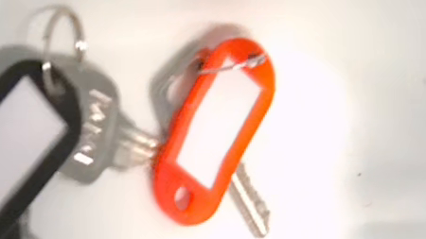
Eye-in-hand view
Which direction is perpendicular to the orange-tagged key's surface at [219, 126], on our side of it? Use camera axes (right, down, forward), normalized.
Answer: (0.64, -0.02, -0.77)
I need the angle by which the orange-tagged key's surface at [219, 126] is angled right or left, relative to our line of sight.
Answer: right by 40°
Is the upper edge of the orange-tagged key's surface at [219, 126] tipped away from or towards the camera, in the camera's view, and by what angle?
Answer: away by 1°
